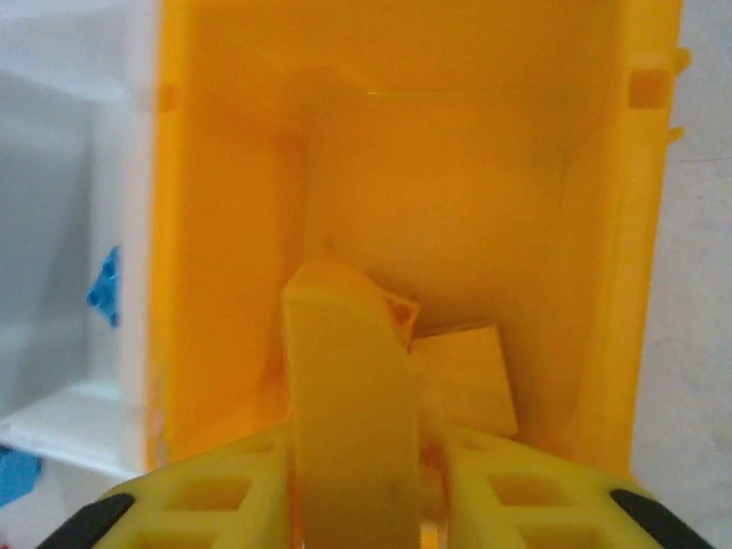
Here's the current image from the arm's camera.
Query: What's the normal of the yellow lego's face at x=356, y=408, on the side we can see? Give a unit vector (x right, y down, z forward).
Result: (-0.05, 0.17, -0.98)
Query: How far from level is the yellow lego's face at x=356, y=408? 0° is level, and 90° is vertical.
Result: 13°.
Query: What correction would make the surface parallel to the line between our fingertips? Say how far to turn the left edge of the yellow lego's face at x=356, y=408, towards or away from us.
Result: Turn it towards us by 3°.
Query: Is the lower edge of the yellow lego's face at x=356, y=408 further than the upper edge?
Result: Yes.
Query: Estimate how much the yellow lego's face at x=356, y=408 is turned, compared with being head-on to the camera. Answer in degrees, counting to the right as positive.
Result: -5
